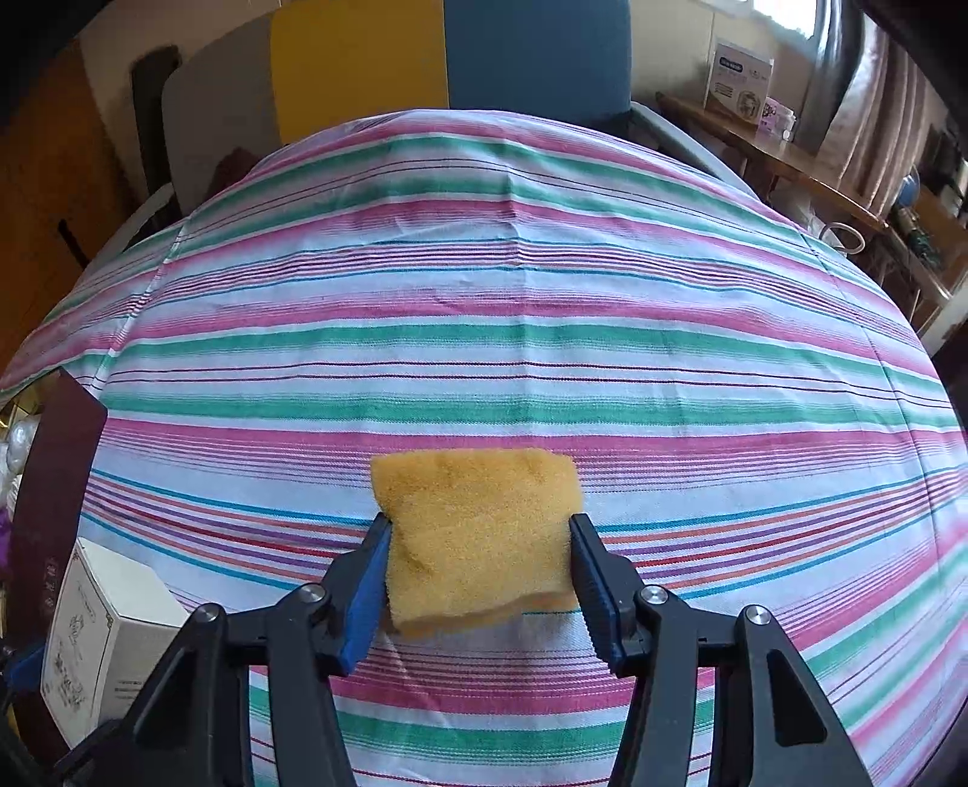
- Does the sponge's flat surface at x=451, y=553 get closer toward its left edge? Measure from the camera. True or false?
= False.
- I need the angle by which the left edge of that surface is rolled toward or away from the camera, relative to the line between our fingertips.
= Away by 5 deg.
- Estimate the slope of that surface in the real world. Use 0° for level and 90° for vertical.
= 13 deg.
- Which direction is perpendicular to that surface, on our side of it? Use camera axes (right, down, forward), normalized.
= x=-0.07, y=-0.37, z=-0.93
